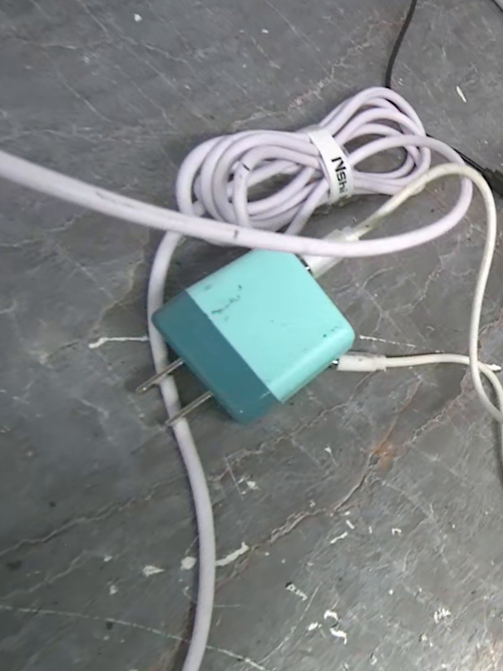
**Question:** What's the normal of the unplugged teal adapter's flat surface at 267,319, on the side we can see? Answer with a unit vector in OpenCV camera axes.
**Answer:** (-0.02, -0.23, -0.97)

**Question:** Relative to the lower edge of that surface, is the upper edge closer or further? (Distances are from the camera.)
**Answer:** further

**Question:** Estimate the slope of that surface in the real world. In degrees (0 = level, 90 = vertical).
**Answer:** 14 degrees

